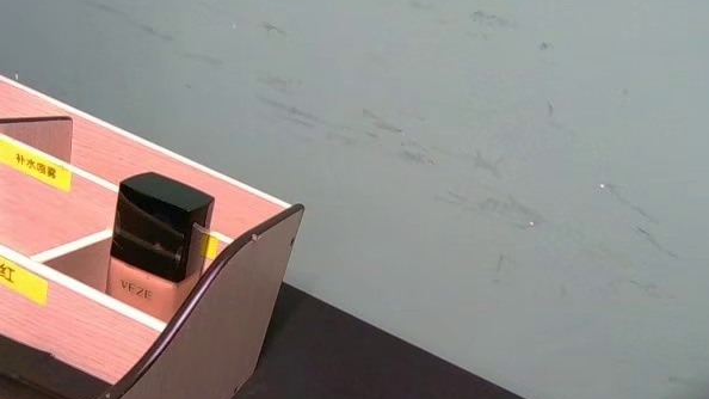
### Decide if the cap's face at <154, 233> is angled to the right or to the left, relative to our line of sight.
To the left

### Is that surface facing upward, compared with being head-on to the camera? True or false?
False

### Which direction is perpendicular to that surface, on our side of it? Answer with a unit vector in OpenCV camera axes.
(-0.16, 0.23, -0.96)

